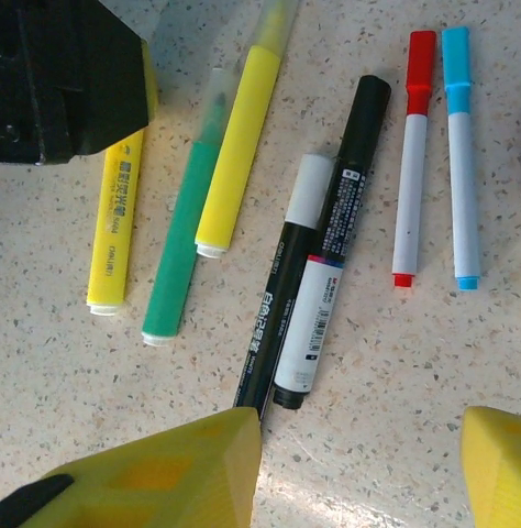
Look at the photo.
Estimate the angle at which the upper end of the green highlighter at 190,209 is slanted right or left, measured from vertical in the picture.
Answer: right by 15°
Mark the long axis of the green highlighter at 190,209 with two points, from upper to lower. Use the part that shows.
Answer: 226,73 and 154,344
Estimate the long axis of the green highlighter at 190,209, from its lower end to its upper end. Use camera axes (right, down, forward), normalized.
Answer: x=0.25, y=-0.97, z=-0.02
